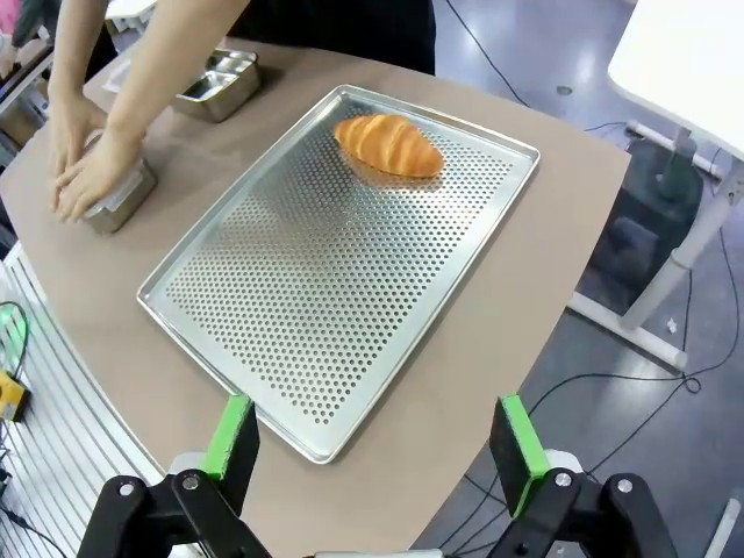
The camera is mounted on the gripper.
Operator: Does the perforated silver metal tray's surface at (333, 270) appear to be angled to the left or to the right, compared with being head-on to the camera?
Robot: Left.
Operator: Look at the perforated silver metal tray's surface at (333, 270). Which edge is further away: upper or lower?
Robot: Upper.
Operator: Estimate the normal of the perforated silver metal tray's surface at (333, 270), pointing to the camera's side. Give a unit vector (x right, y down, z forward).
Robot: (-0.17, -0.48, -0.86)
